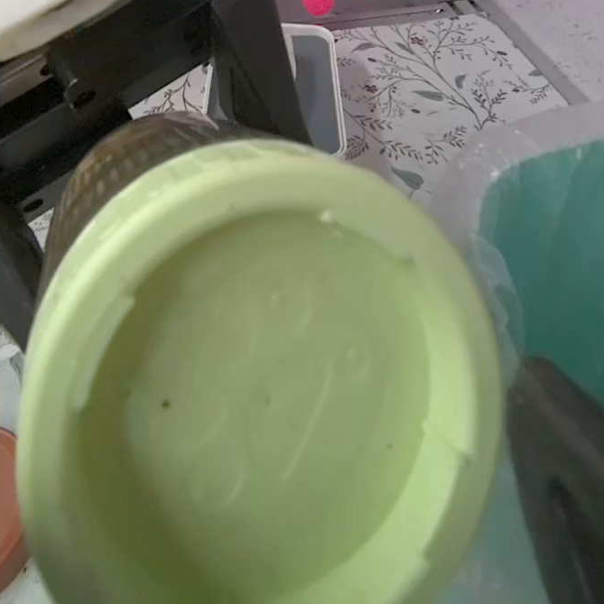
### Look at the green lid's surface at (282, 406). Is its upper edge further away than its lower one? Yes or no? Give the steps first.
Normal (right, down, forward): x=0.31, y=0.40, z=-0.86
Result: No.

